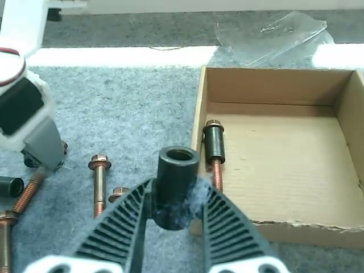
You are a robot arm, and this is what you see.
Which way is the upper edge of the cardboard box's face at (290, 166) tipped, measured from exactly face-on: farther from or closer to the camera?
farther from the camera
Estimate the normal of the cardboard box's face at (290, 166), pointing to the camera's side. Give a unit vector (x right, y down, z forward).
x=-0.07, y=-0.61, z=-0.79
